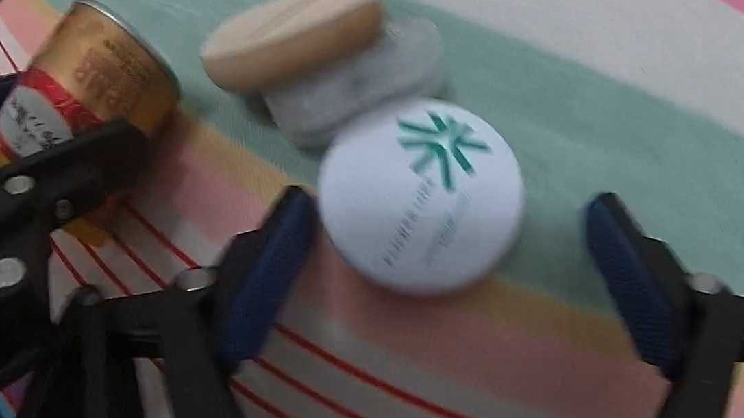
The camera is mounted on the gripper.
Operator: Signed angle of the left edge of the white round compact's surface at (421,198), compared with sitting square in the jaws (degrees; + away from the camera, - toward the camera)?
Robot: -2
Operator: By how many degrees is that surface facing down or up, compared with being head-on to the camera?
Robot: 16° up.
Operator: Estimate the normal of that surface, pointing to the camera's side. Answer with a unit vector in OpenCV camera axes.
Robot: [-0.13, -0.26, -0.96]
